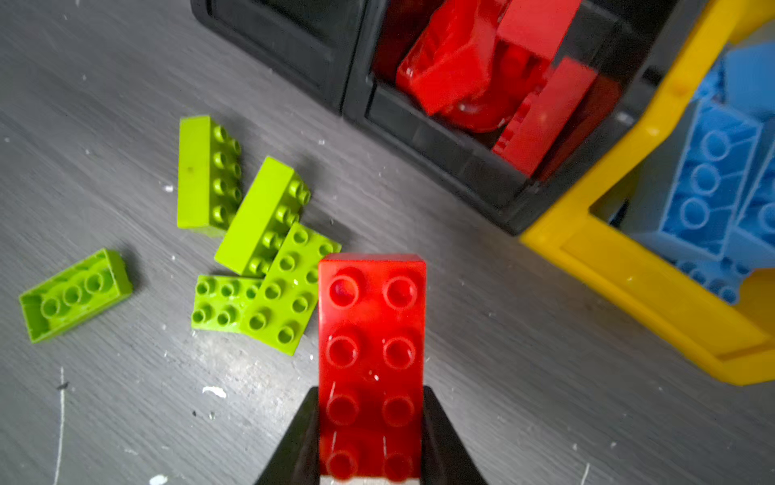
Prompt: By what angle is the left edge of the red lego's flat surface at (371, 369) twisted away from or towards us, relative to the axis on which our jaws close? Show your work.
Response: Normal (right, down, forward): [0.01, 0.01, -1.00]
Line between the fingertips: [1.00, 0.00, 0.07]
Result: away by 3°

